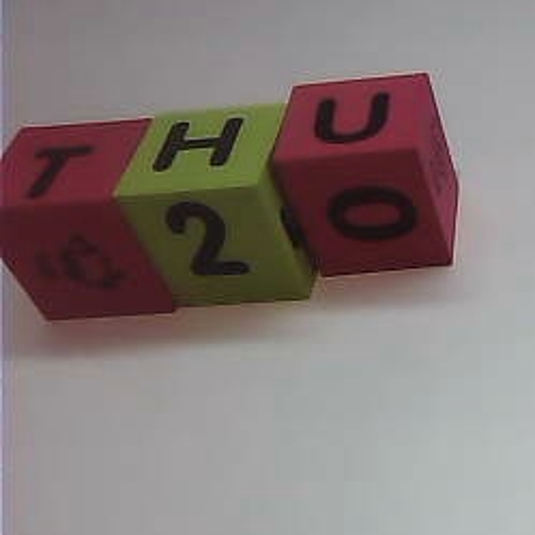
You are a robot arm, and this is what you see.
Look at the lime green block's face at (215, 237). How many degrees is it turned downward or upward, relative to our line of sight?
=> 39° down
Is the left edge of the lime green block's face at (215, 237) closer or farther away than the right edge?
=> farther away
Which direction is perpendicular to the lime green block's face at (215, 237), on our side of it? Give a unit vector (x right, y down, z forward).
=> [-0.20, 0.63, -0.75]
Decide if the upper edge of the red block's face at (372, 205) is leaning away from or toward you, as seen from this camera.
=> toward
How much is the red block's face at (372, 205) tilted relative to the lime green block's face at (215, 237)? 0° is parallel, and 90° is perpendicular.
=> 1°
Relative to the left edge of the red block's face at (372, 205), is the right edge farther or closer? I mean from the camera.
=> closer
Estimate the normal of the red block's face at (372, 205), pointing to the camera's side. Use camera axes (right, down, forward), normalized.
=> [-0.18, 0.64, -0.75]
